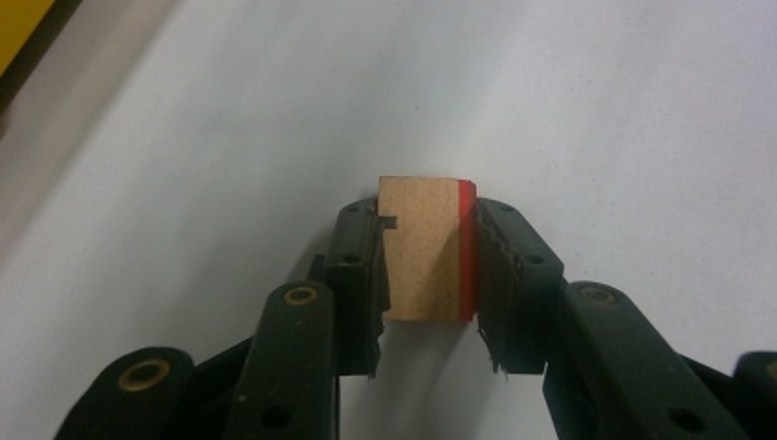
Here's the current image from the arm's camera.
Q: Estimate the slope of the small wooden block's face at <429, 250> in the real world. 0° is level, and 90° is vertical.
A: 2 deg
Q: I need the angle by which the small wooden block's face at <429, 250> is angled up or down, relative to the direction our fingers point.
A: 27 deg up
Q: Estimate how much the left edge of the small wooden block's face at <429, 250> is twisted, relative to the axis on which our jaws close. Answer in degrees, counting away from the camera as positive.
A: 1
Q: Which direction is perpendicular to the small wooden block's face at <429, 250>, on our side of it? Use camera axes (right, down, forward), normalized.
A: [-0.01, -0.16, -0.99]
